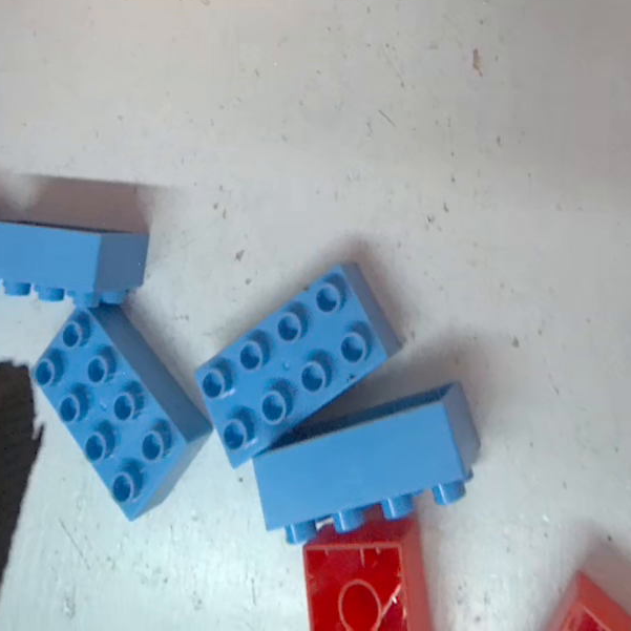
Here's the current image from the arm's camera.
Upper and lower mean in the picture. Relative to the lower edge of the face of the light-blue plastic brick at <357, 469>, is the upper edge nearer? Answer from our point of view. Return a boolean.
True

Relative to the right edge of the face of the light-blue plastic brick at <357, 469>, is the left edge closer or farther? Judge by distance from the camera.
Farther.

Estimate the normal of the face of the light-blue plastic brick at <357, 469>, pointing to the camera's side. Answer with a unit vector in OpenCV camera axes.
[-0.35, 0.13, -0.93]

